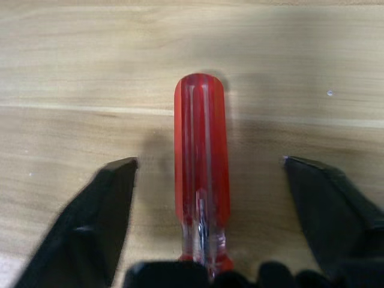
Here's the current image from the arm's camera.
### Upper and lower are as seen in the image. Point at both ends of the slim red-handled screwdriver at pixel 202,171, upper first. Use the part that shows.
199,73 and 204,278

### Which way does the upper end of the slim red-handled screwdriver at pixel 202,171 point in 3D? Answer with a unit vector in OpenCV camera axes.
[-0.01, -0.95, 0.30]

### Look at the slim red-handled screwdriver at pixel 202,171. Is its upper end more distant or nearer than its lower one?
More distant

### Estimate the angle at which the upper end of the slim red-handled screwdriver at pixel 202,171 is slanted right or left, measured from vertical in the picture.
1° left

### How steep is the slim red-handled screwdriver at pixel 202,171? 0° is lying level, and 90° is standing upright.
2°

